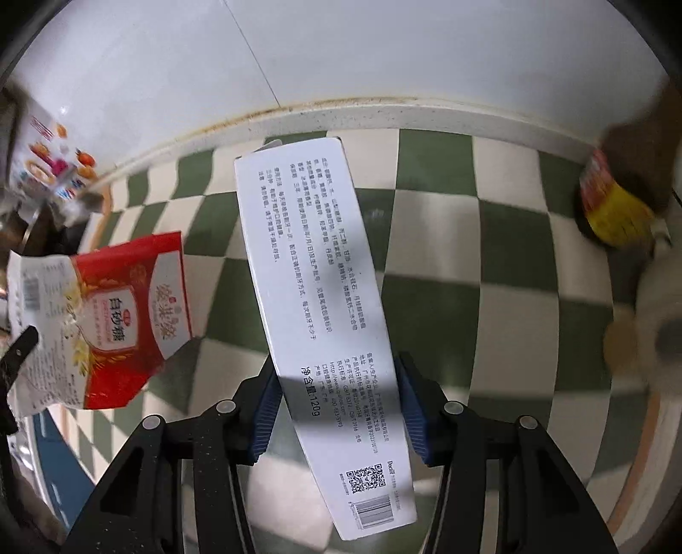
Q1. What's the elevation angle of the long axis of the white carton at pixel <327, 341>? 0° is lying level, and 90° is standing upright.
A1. 22 degrees

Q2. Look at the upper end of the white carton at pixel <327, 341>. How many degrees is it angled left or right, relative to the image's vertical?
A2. left by 14 degrees

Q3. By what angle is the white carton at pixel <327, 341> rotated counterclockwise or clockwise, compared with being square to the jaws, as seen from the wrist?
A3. counterclockwise by 13 degrees

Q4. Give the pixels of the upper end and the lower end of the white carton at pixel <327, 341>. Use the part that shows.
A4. <284, 144> and <379, 532>

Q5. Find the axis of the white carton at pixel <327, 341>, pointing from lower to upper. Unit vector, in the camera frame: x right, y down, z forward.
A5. x=-0.22, y=-0.98, z=-0.01

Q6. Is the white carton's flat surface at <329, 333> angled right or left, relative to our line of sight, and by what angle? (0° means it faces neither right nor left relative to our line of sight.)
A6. right by 3 degrees

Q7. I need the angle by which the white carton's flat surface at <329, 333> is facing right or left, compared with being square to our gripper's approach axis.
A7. right by 5 degrees

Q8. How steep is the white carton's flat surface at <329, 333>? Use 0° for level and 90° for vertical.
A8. 26 degrees

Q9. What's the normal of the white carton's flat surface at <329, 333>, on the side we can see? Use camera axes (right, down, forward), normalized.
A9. x=0.10, y=-0.02, z=-1.00

